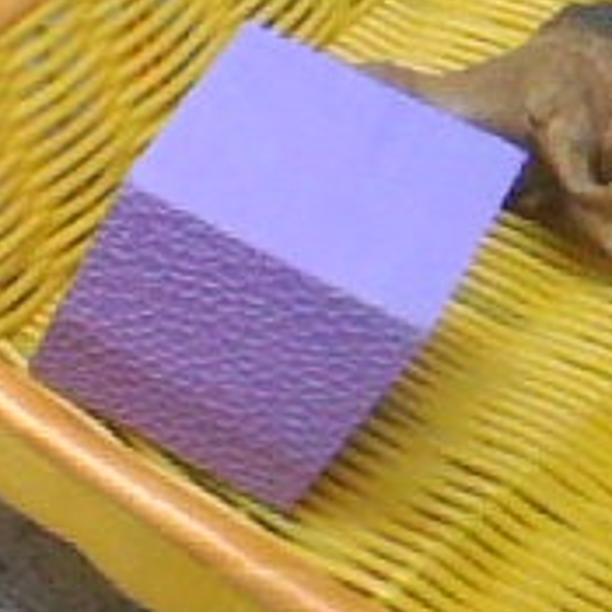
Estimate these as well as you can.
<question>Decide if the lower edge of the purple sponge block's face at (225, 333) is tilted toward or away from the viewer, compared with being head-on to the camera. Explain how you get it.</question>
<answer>Normal (right, down, forward): (-0.34, 0.58, -0.75)
Result: away</answer>
